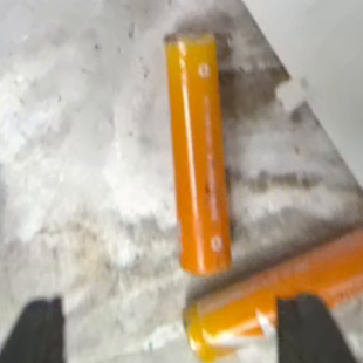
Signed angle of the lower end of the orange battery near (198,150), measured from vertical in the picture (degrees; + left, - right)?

-5

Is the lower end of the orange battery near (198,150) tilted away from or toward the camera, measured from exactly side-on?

Away from the camera

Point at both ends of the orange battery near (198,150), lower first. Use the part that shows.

(209,276) and (188,34)

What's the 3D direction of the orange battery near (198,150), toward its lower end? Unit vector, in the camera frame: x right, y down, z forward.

x=0.09, y=0.94, z=0.31

